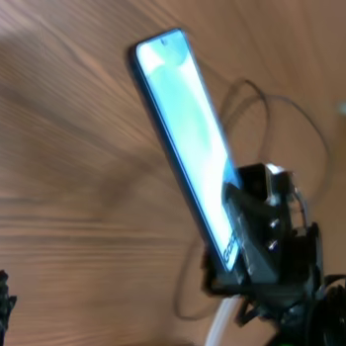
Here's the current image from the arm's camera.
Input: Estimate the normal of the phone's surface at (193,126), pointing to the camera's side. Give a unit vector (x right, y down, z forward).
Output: (0.79, -0.06, -0.61)
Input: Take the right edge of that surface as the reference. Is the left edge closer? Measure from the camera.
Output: yes
